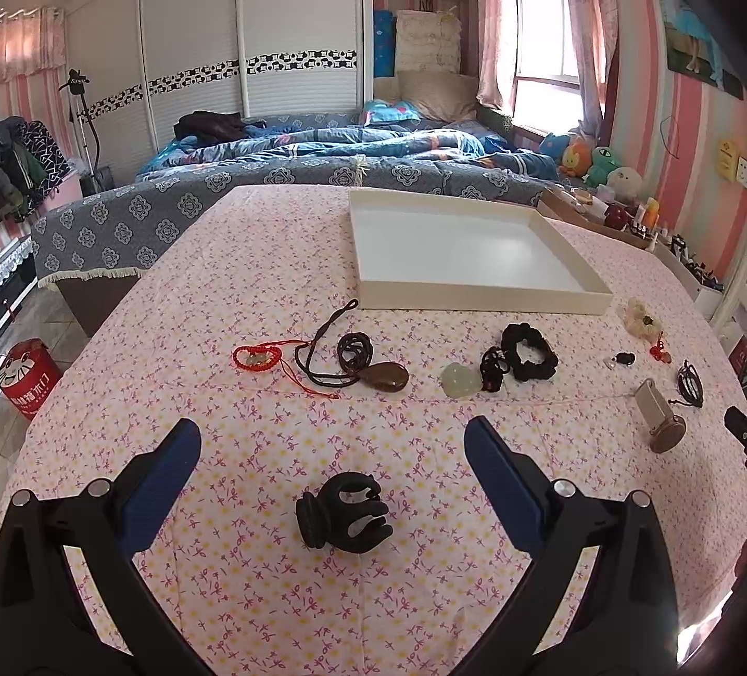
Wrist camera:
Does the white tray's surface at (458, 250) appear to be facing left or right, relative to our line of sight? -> right
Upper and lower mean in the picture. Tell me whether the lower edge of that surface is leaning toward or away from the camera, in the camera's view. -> toward the camera
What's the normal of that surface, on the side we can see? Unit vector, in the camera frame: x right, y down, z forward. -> x=0.09, y=-0.68, z=-0.73
